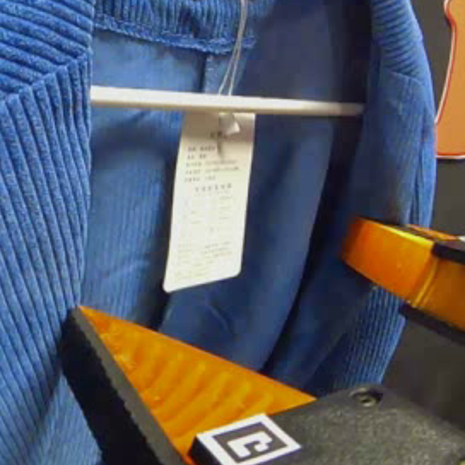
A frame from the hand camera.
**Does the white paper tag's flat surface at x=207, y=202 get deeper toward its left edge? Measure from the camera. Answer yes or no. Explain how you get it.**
Normal (right, down, forward): (0.71, 0.29, -0.64)
Result: No.

